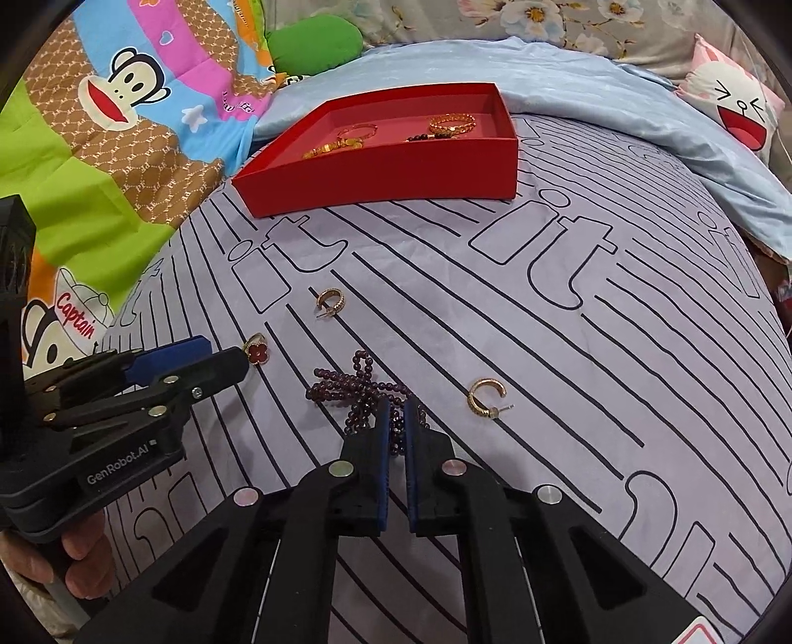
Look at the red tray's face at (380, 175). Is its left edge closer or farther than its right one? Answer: farther
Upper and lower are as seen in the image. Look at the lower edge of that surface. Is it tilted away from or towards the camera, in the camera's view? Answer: away from the camera
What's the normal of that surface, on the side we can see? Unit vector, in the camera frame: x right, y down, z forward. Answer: [-0.18, 0.84, -0.51]
